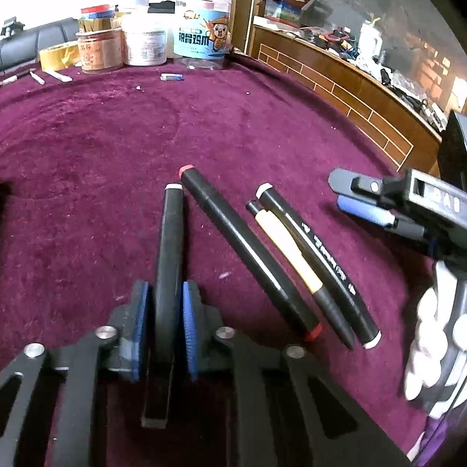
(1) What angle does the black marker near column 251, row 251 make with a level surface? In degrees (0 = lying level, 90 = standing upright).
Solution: 1°
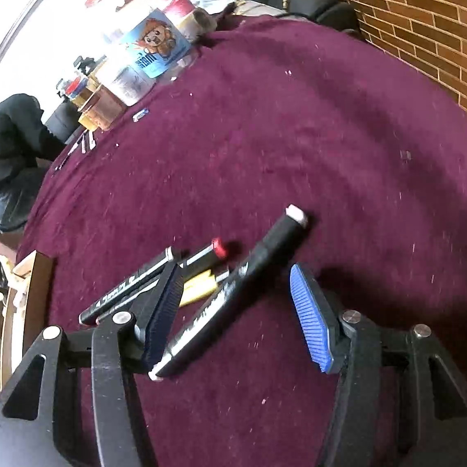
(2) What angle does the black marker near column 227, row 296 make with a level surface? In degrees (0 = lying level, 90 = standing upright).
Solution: 1°
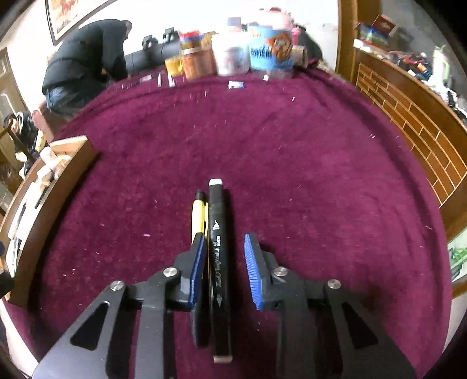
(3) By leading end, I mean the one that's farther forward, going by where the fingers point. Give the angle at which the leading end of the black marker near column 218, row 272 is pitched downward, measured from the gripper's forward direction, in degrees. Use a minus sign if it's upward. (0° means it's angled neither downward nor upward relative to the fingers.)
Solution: -37
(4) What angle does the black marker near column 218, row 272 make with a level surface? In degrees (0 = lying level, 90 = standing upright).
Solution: 1°
